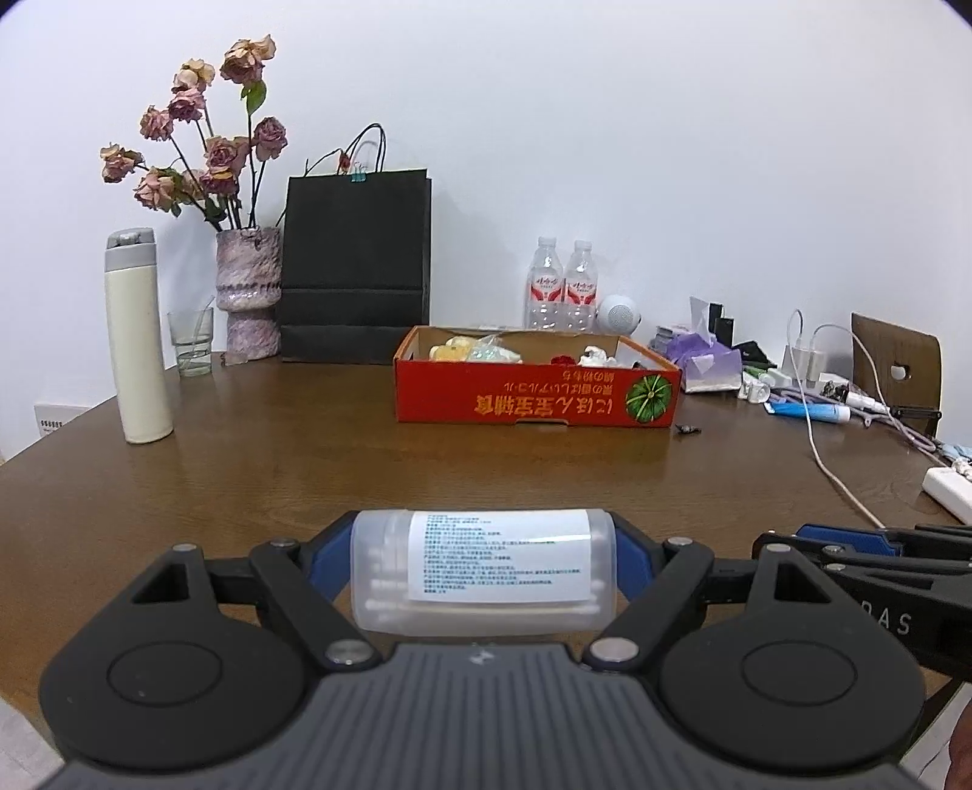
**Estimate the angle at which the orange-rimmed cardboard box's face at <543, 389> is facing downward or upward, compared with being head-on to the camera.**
downward by 20°

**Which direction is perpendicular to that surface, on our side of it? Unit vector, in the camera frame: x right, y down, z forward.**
[0.05, 0.35, -0.94]

